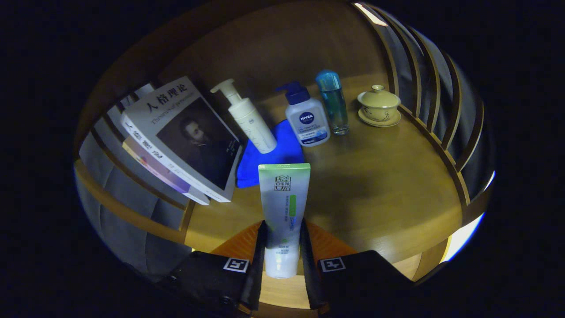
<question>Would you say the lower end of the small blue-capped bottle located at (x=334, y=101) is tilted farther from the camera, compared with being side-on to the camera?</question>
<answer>Yes</answer>
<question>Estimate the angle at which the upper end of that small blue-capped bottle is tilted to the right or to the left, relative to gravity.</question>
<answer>2 deg right</answer>
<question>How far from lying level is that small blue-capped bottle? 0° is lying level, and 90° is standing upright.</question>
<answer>88 deg</answer>
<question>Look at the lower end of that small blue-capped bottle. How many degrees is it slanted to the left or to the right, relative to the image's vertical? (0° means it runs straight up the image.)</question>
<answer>14 deg right</answer>
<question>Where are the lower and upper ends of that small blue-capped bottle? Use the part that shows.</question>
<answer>(x=341, y=135) and (x=324, y=69)</answer>
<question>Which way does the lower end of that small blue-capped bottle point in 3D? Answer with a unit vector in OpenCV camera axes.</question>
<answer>x=0.38, y=0.61, z=0.70</answer>
